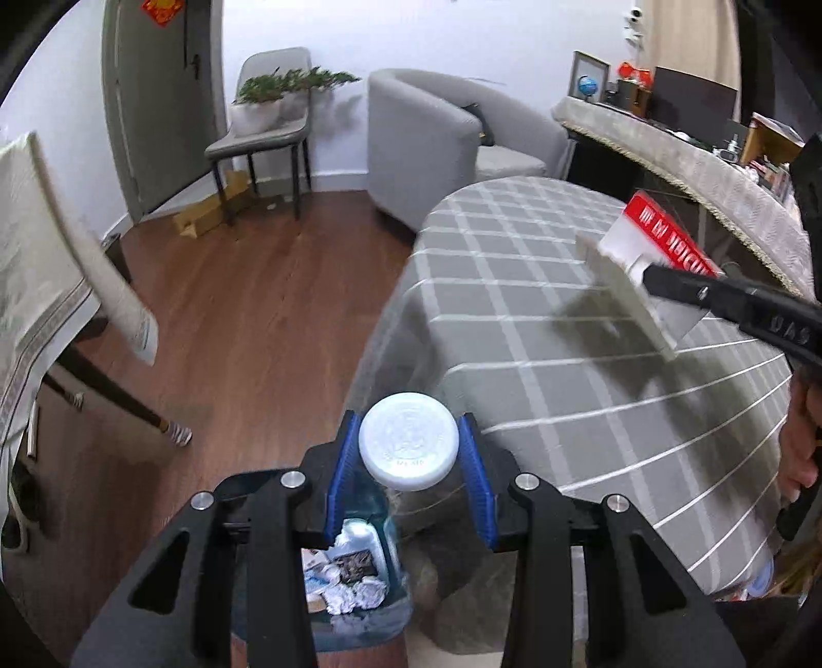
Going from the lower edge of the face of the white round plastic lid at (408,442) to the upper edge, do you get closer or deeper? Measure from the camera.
Deeper
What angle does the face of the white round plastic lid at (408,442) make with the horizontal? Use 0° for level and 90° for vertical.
13°
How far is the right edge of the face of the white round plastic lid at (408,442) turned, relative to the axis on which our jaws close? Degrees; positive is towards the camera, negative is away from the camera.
2
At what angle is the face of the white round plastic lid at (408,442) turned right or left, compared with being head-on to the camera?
2° left
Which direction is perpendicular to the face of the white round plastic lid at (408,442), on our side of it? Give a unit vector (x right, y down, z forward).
[-0.02, -0.51, -0.86]
